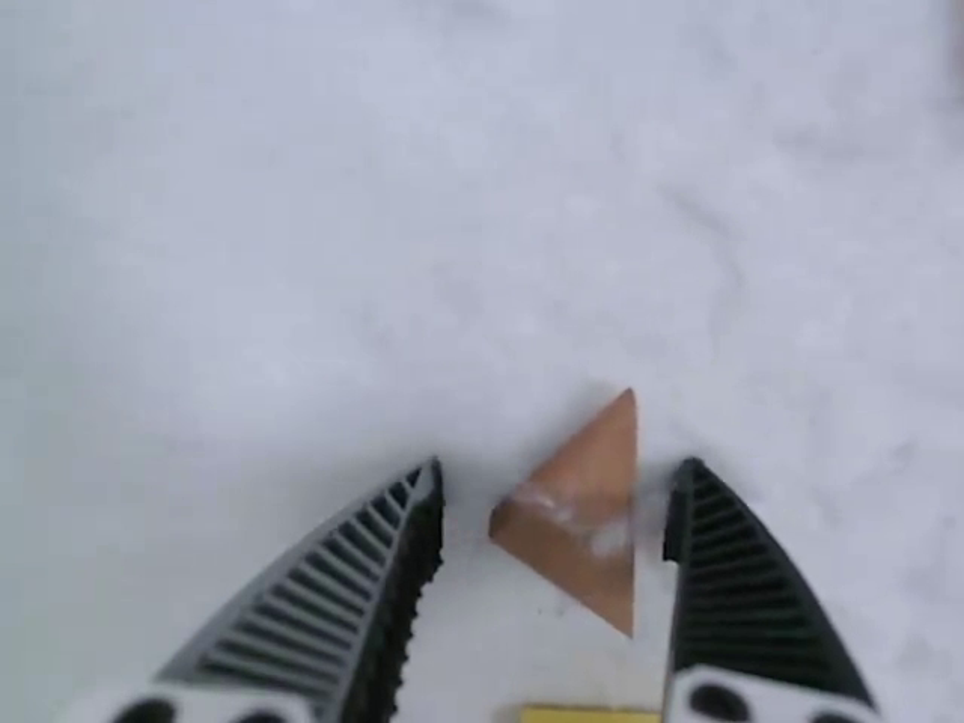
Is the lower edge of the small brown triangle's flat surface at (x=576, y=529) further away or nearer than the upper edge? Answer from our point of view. further away
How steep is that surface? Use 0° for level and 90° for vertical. 4 degrees
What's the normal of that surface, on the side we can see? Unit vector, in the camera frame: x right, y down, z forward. (0.02, 0.36, -0.93)
